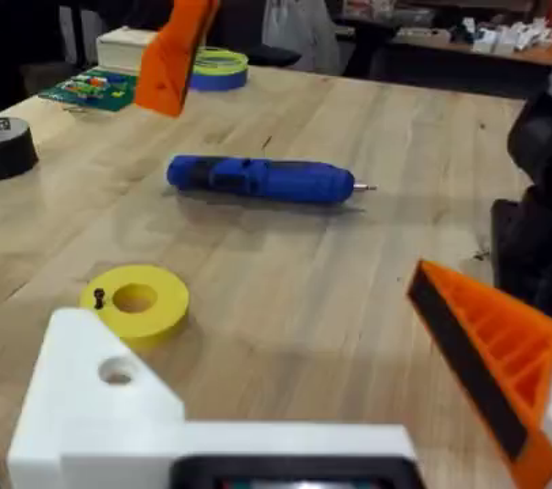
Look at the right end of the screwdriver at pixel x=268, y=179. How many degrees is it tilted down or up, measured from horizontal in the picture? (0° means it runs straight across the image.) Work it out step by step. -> Ends: right x=375, y=191; left x=167, y=168
Result: 6 degrees down
